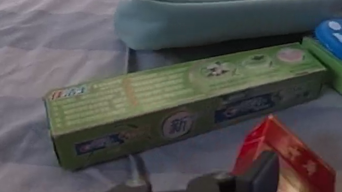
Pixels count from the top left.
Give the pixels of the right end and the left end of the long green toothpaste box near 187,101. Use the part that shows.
325,63 and 51,140
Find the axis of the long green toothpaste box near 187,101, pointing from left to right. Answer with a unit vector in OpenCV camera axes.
[0.92, -0.25, 0.29]
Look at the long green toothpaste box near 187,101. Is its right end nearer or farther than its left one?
farther
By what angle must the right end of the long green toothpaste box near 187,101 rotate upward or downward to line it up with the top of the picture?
turn it 16° downward
